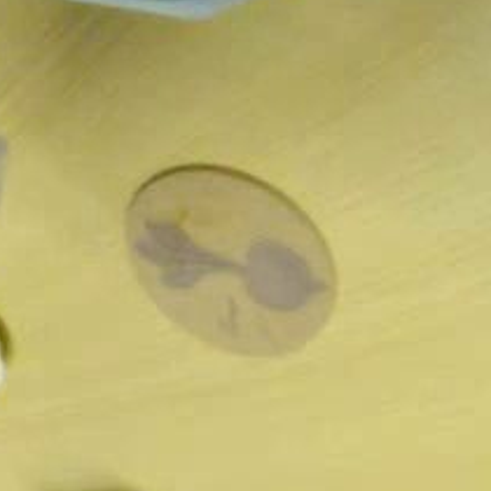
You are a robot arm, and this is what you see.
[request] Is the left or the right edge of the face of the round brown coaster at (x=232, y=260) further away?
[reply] the left edge
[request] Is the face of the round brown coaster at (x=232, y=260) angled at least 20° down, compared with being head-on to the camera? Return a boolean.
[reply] true
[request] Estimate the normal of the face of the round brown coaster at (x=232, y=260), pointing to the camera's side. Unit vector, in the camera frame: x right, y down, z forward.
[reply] (-0.34, 0.51, -0.79)
